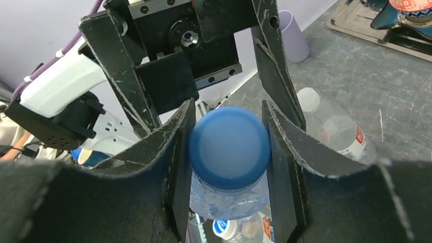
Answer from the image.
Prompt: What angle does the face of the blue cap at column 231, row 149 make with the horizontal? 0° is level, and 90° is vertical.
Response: 42 deg

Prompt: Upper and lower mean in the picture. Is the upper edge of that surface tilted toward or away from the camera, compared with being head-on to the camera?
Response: Away

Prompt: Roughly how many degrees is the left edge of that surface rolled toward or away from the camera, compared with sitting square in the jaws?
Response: 2 deg toward

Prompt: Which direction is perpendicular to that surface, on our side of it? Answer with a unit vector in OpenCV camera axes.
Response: [-0.03, -0.26, -0.97]

